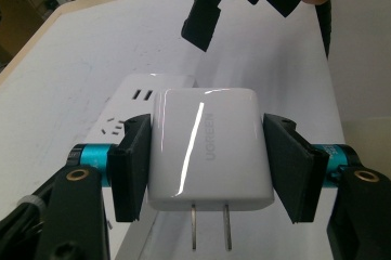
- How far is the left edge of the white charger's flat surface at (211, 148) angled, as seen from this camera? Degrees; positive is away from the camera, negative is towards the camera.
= -5
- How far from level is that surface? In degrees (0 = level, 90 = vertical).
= 18 deg
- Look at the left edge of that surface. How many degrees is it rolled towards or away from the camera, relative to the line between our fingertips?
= 1 deg away
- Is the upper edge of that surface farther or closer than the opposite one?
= farther
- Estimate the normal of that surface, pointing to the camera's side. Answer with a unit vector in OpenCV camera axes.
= (0.01, -0.47, -0.88)
